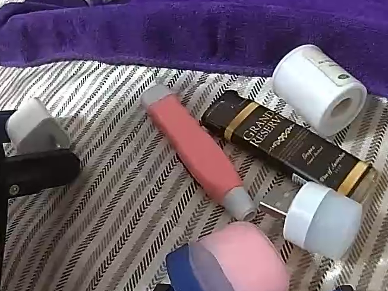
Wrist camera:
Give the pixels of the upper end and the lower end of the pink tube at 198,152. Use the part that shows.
148,88 and 249,216
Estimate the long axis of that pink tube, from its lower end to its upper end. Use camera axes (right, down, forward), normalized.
[-0.49, -0.62, 0.61]
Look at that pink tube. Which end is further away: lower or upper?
The upper end.
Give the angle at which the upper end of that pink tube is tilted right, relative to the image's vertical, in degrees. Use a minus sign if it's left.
-38
